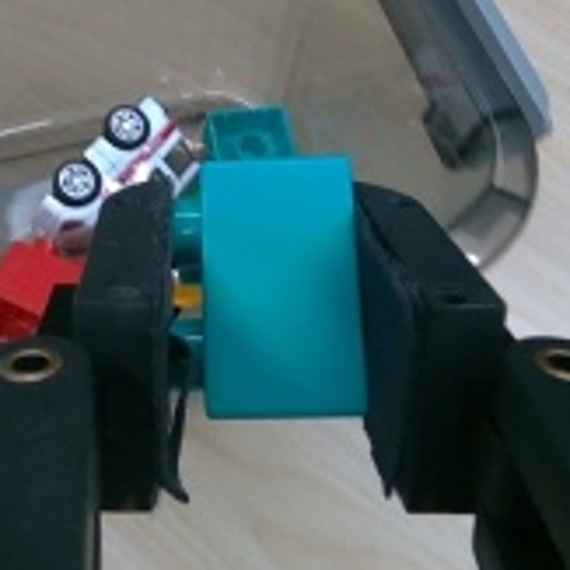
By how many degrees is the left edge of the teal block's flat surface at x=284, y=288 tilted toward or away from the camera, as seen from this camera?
5 degrees toward the camera.
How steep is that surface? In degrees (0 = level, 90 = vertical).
11 degrees.
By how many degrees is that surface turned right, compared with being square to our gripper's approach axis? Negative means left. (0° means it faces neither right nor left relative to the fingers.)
-3
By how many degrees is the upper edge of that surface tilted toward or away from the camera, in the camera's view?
10 degrees away from the camera.
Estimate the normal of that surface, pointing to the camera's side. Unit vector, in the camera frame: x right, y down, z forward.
(0.08, -0.19, -0.98)
